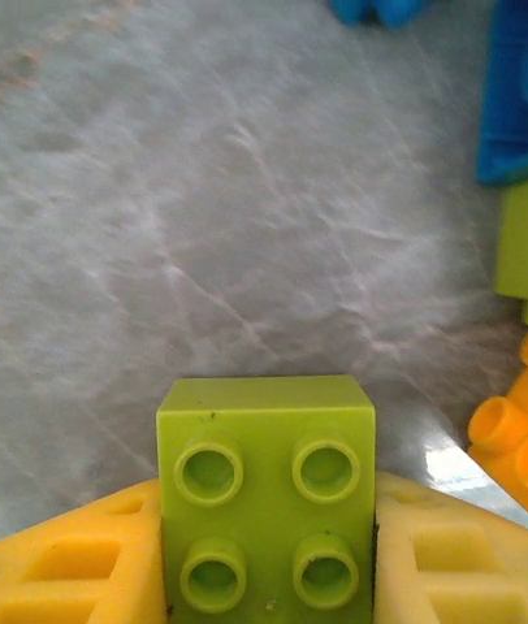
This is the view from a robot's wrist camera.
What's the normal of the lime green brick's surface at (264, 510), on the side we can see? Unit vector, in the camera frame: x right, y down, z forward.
x=0.00, y=0.10, z=-1.00
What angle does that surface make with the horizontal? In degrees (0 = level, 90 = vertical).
1°.
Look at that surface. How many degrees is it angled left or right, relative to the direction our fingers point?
Right by 2°.
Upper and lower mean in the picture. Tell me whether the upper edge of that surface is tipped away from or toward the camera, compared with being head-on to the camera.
Toward.
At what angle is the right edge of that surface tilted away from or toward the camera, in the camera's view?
0°.
